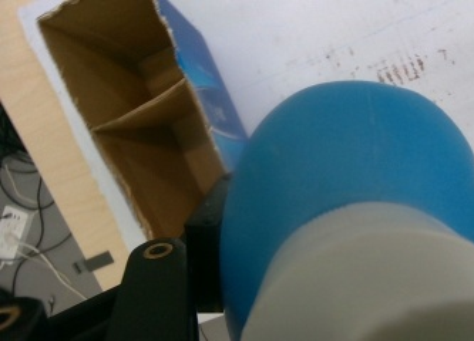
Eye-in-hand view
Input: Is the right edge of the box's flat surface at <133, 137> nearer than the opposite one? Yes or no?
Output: No
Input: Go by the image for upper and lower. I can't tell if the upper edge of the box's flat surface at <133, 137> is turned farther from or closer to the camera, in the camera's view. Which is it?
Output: Farther
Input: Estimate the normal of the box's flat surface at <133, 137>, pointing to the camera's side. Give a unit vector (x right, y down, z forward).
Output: (0.88, -0.40, -0.25)
